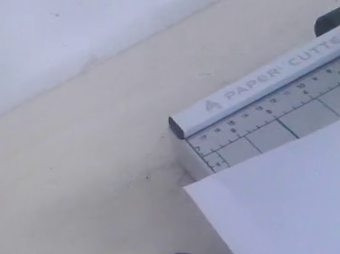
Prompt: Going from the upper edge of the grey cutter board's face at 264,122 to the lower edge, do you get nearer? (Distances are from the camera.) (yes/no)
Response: yes

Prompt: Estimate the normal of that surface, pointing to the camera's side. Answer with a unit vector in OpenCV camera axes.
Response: x=-0.10, y=-0.62, z=-0.78

